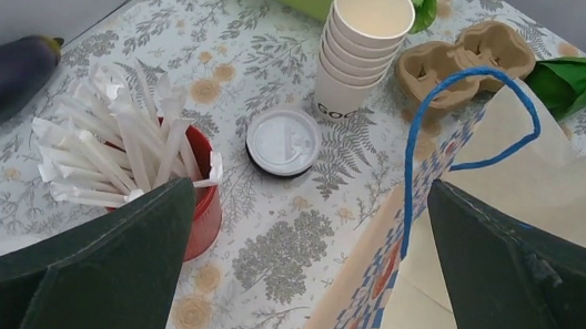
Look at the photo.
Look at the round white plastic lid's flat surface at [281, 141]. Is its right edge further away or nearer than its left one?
further away
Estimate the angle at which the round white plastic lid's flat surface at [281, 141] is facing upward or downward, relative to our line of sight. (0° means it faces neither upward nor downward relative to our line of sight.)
26° up
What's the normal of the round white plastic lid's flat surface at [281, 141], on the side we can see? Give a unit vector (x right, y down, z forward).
[0.15, -0.39, -0.91]
